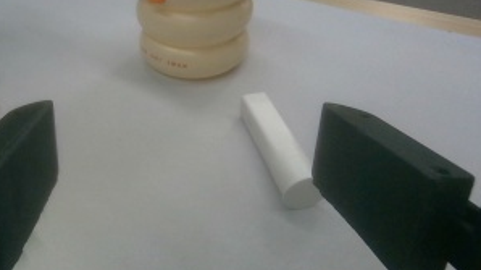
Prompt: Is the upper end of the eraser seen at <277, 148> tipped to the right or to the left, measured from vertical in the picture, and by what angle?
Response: 27° to the left

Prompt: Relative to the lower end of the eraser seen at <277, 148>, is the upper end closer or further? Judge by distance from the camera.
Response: further

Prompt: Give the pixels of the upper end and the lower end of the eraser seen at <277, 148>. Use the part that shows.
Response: <250, 93> and <307, 207>

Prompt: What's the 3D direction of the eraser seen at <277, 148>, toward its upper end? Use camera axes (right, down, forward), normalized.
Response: [-0.25, -0.67, 0.70]

